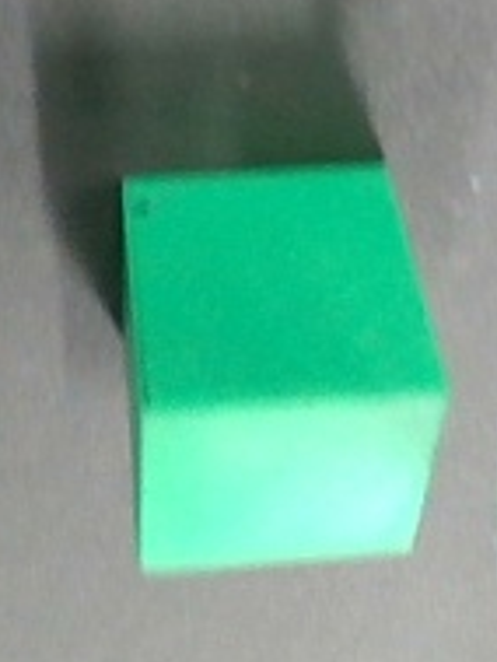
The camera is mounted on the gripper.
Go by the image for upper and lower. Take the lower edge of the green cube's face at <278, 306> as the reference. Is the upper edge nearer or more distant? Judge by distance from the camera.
More distant
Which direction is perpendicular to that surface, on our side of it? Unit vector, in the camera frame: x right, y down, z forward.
[0.04, -0.50, -0.86]
